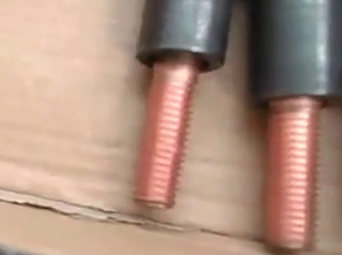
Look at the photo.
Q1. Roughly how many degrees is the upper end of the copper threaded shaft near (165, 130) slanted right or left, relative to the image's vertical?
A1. Right by 10°.

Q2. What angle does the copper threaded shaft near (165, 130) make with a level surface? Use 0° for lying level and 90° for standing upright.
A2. 0°.

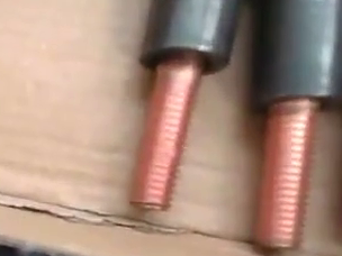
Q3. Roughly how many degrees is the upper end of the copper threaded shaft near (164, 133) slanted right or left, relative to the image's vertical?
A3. Right by 14°.

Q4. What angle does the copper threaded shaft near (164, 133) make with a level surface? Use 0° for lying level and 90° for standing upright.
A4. 1°.

